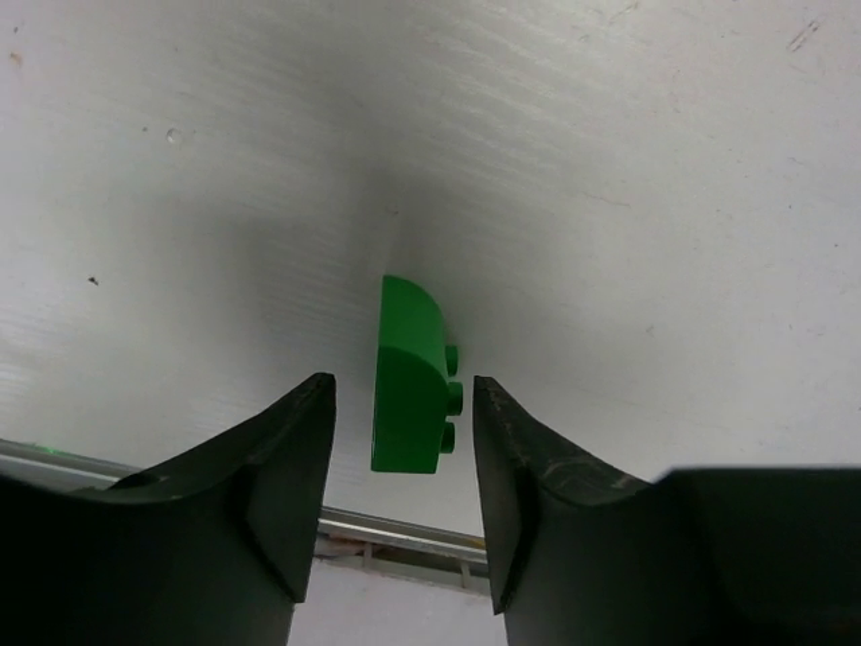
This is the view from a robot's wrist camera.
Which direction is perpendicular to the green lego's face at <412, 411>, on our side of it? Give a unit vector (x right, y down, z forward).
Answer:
[0.05, 0.58, -0.81]
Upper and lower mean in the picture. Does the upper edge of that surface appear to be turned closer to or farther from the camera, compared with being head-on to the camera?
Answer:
closer
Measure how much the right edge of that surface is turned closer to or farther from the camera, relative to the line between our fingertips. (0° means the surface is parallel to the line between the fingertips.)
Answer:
farther by 2 degrees
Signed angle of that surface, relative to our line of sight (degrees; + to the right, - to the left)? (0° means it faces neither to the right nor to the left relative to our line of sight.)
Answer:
1
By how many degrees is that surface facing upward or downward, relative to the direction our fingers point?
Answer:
up by 15 degrees
